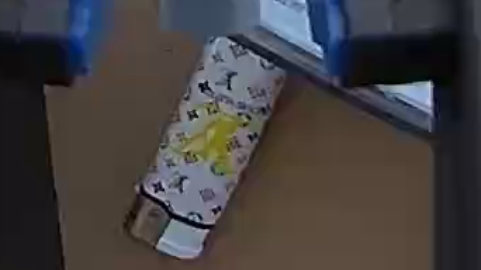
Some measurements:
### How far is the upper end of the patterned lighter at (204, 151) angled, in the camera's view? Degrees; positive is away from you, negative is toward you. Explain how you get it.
Ends: upper (251, 48); lower (154, 252)
Axis, lower to upper (right, down, forward): x=0.36, y=-0.84, z=-0.40
Result: -26

